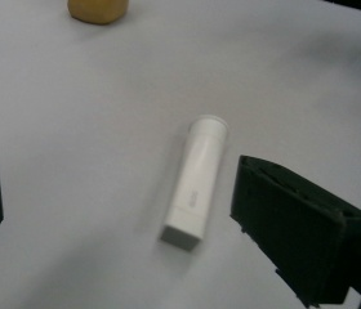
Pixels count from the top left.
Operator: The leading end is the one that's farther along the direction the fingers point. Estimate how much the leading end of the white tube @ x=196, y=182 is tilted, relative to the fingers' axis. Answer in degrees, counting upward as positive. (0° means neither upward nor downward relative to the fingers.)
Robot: 33
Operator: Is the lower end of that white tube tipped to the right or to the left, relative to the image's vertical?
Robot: Left.
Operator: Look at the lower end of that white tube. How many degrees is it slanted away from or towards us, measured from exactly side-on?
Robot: 41° towards.
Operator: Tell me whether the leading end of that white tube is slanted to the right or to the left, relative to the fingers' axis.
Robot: Right.
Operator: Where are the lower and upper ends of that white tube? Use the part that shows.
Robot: x=179, y=247 and x=213, y=116
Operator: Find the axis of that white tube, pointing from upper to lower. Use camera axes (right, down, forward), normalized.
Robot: [-0.22, 0.70, -0.68]
